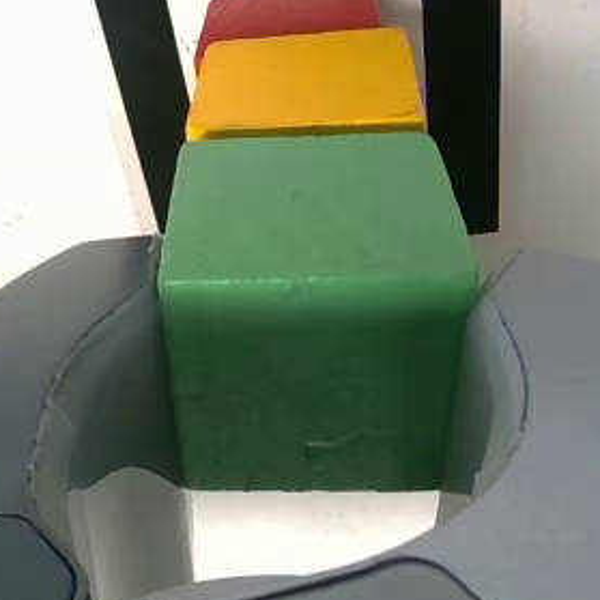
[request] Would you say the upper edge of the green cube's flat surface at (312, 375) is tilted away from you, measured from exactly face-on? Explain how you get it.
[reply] Normal (right, down, forward): x=-0.01, y=0.51, z=-0.86
Result: no
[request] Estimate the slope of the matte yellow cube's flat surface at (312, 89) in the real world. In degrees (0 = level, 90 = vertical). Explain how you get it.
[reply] Normal (right, down, forward): x=-0.04, y=-0.80, z=-0.60
Up: x=-0.01, y=0.62, z=-0.79
Result: 89 degrees
